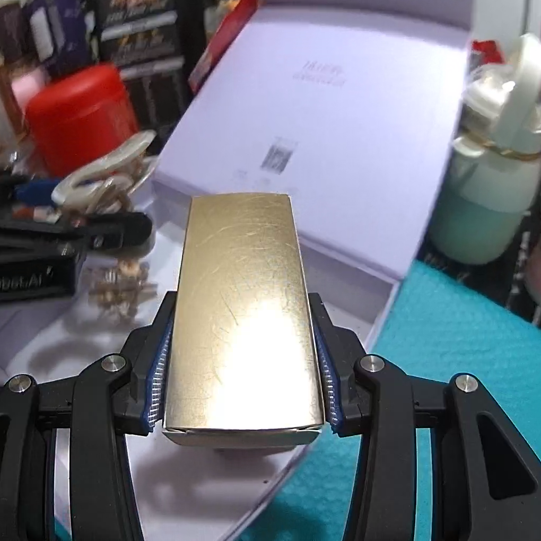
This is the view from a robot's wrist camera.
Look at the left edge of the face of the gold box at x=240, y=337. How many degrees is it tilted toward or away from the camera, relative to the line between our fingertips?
away by 3 degrees

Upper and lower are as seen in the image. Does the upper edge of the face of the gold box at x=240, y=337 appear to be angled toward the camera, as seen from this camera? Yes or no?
no

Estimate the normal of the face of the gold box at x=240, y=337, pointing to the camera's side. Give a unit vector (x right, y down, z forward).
x=0.01, y=-0.62, z=-0.79

